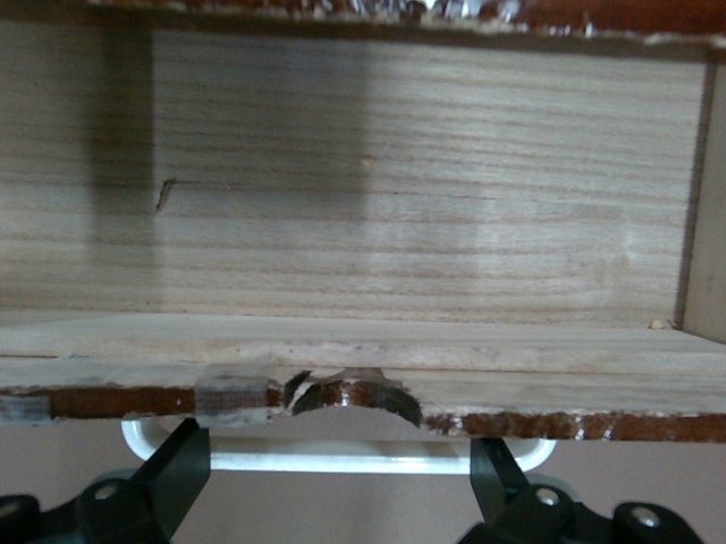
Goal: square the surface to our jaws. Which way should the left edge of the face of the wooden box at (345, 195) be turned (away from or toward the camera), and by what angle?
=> Turn it 3 degrees away from the camera.
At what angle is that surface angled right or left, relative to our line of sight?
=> 0 degrees.
